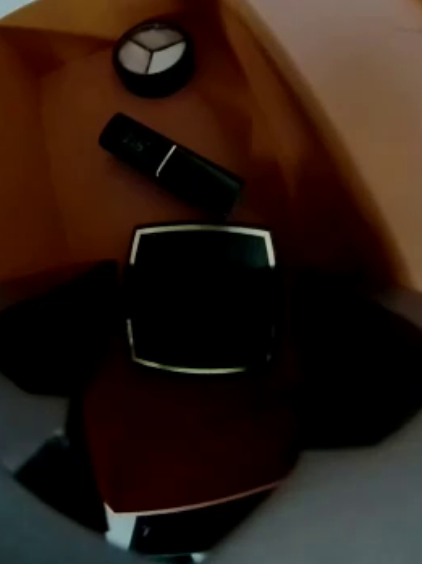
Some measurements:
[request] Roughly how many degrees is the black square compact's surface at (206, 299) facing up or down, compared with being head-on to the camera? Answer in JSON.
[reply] {"direction": "down", "degrees": 7}
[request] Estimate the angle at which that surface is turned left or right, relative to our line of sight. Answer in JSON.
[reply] {"direction": "left", "degrees": 3}
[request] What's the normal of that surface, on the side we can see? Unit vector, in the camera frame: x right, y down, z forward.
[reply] (-0.04, 0.06, -1.00)
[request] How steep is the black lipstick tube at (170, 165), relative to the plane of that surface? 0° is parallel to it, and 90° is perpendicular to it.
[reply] 5 deg
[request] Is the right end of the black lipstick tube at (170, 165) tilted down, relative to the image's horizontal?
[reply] yes
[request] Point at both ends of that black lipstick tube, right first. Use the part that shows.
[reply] (236, 201) and (104, 127)
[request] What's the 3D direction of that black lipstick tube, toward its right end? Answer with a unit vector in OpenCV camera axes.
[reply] (0.87, 0.49, 0.08)
